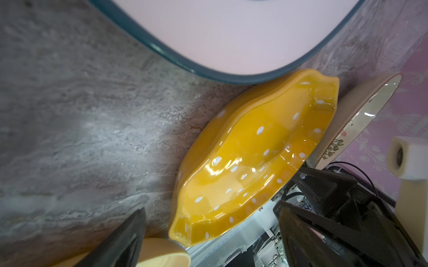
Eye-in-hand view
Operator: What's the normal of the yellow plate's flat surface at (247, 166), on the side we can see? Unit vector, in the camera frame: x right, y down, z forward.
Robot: x=0.52, y=0.56, z=-0.64
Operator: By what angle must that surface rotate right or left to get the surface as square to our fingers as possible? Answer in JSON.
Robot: {"turn": "left", "degrees": 31}
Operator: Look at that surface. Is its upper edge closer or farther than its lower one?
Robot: closer
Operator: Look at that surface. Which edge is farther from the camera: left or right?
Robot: right
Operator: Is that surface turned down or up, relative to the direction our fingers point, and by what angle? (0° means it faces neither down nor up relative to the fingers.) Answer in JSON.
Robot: {"direction": "down", "degrees": 13}
